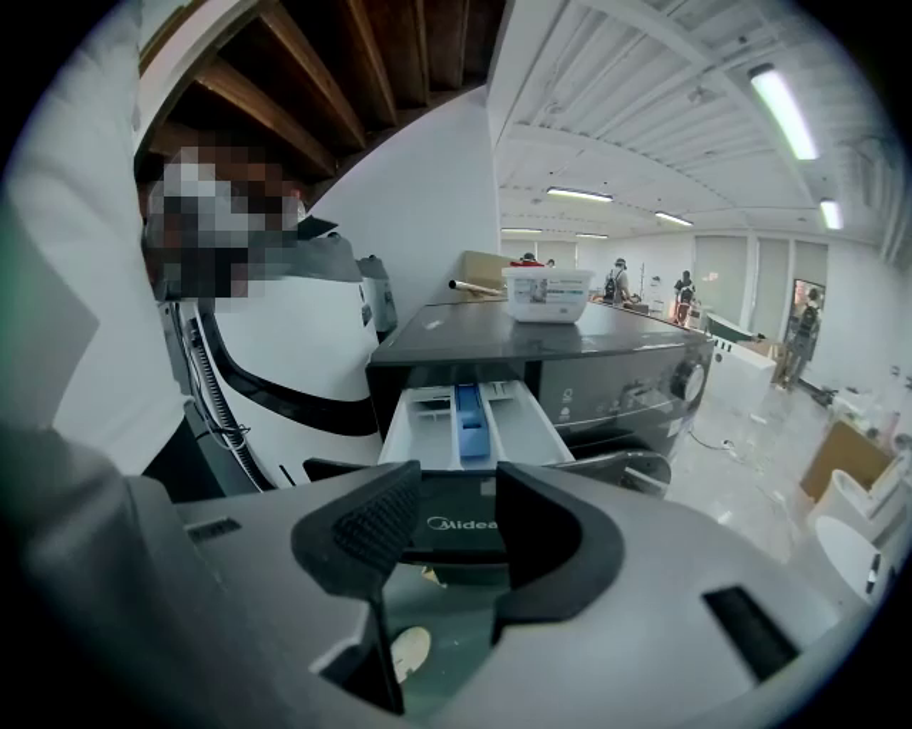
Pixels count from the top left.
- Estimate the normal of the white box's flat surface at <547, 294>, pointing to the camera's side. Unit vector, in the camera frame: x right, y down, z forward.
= [-0.29, 0.44, -0.85]
